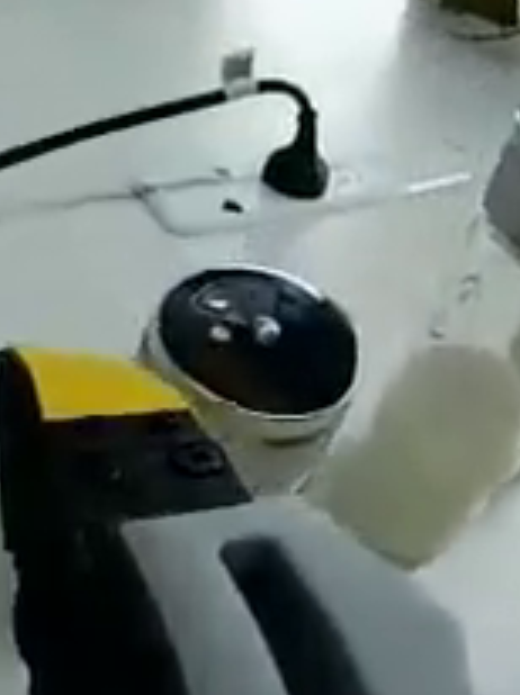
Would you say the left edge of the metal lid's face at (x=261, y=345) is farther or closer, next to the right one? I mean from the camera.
closer
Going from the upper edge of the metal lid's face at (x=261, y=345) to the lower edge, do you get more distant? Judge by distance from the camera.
no
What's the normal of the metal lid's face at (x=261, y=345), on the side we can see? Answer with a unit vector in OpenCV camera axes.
x=0.34, y=-0.67, z=-0.66
